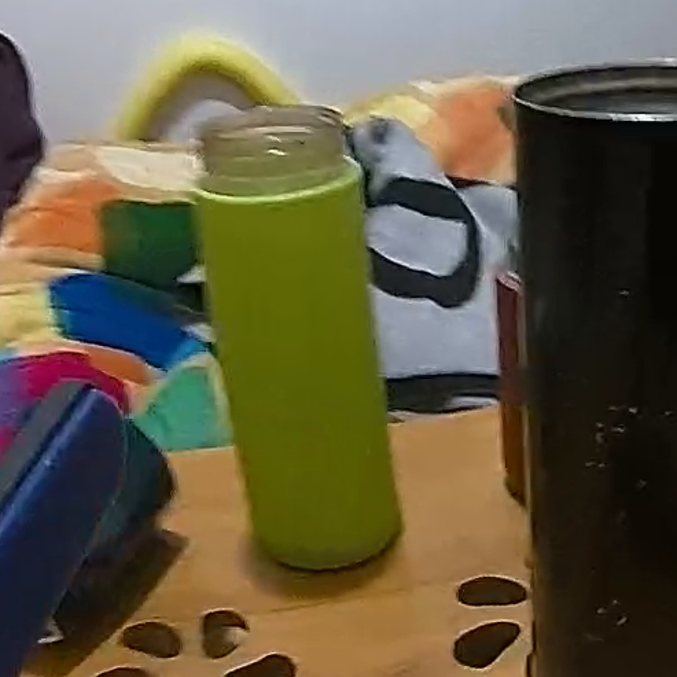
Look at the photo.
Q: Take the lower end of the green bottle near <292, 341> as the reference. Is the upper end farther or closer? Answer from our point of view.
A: closer
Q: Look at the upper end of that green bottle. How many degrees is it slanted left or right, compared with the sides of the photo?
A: left by 8°
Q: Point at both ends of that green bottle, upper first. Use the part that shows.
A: <267, 106> and <329, 573>
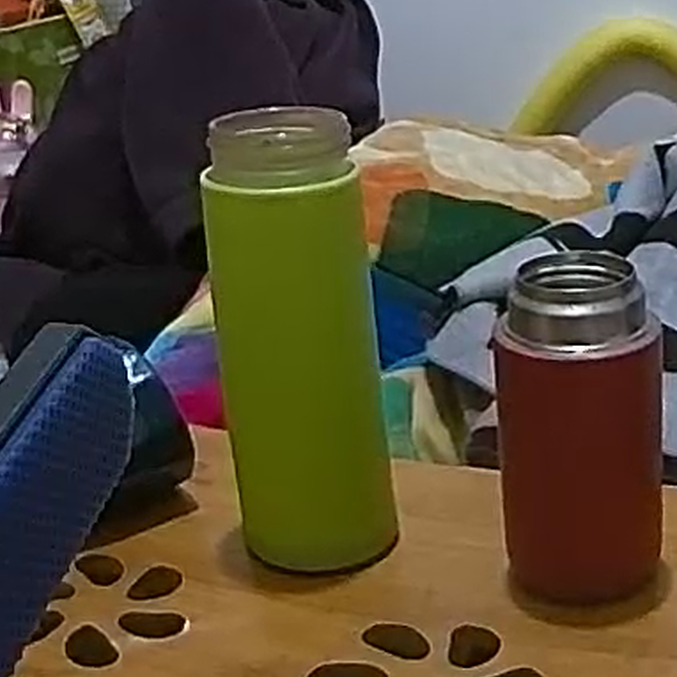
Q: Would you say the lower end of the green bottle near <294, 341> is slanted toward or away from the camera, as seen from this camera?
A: away
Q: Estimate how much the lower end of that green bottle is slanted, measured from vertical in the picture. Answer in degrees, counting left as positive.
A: -7
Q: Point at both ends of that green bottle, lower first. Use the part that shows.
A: <329, 572> and <269, 107>
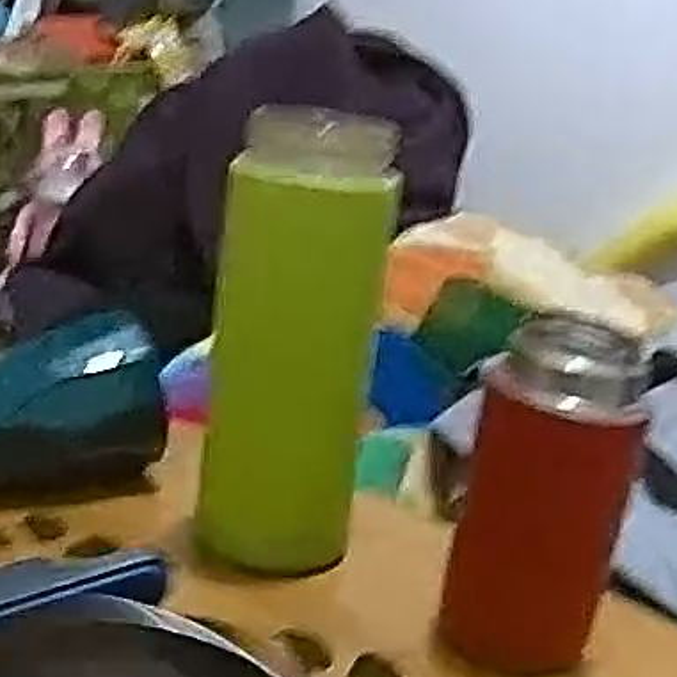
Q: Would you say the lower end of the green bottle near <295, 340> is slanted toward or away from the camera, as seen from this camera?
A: away
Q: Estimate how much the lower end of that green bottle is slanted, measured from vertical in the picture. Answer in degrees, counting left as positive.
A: 6
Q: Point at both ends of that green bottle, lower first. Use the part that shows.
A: <272, 573> and <319, 109>
